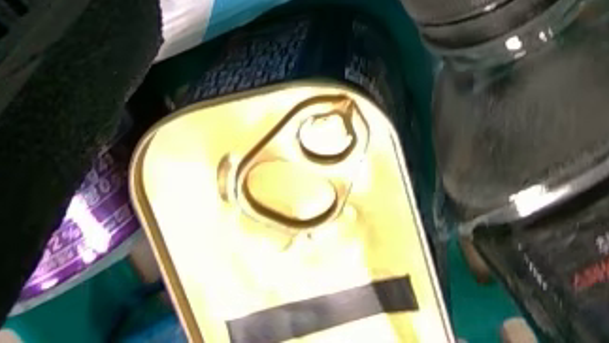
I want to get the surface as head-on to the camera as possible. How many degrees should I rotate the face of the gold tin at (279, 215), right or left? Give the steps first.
Normal (right, down, forward): x=-0.10, y=0.58, z=-0.81
Result: Turn it right by 9°.
